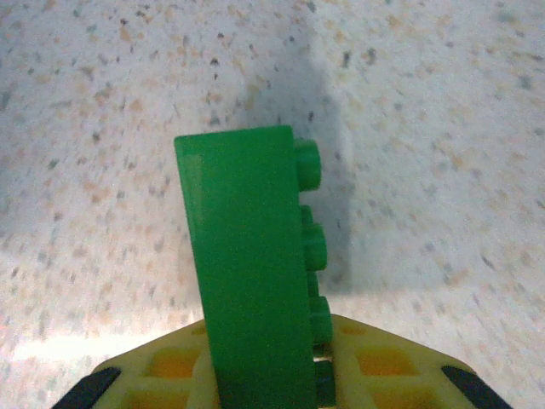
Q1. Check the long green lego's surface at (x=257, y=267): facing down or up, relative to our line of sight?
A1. down

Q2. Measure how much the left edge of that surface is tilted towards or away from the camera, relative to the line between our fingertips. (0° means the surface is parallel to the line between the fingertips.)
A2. towards by 6°

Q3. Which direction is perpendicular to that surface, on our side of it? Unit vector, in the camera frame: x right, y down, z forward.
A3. [0.09, 0.19, -0.98]

